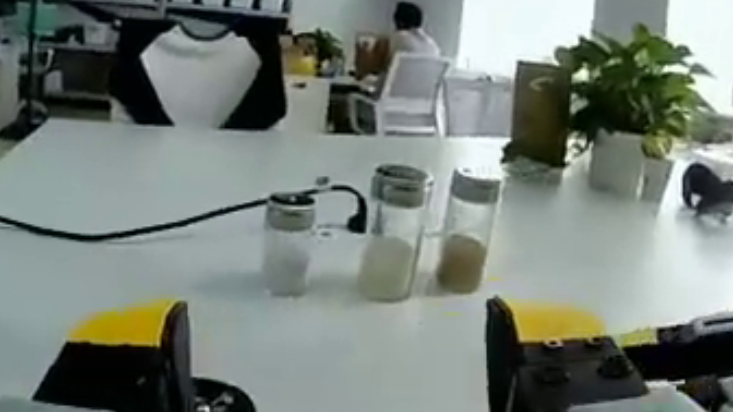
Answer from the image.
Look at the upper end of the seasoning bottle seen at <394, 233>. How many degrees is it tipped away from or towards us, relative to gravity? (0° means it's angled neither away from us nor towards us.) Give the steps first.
Ends: upper <404, 166>; lower <383, 301>
Axis, lower to upper (right, down, forward): (0.12, -0.94, -0.32)
Up: (0.13, -0.93, -0.34)
Result: 1 degree away.

